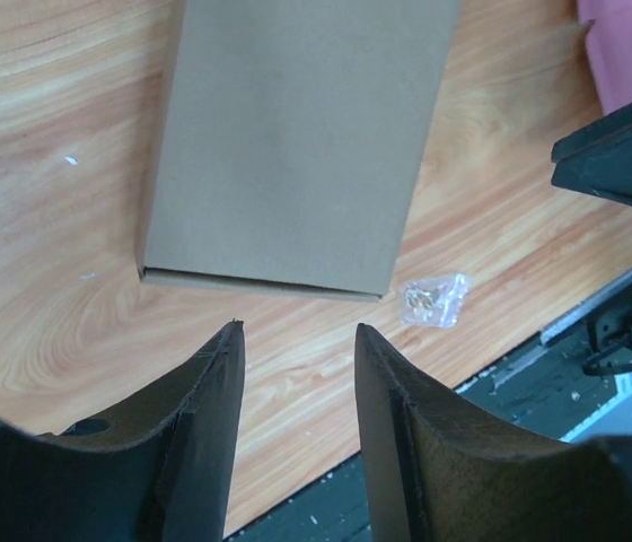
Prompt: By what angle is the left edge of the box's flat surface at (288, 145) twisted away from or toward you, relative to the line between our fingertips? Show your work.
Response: Normal (right, down, forward): (0.41, 0.27, -0.87)
Line between the fingertips: (1.00, 0.01, 0.04)
Result: 22 degrees toward me

